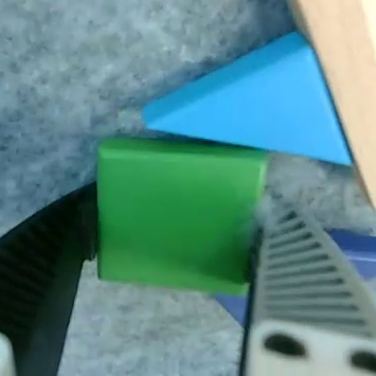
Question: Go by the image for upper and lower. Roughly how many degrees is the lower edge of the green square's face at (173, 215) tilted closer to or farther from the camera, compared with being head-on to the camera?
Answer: 41° farther from the camera

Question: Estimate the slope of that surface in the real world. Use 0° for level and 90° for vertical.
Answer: 10°

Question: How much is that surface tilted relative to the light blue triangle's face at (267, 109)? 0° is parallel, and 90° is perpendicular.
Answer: 8°

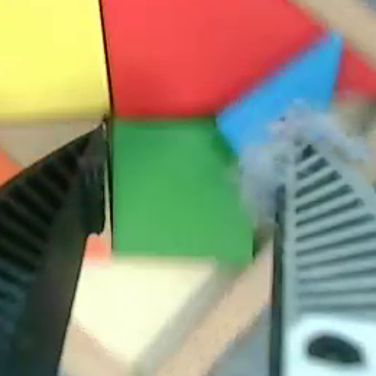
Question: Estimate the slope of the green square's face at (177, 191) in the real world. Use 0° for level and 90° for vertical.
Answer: 0°

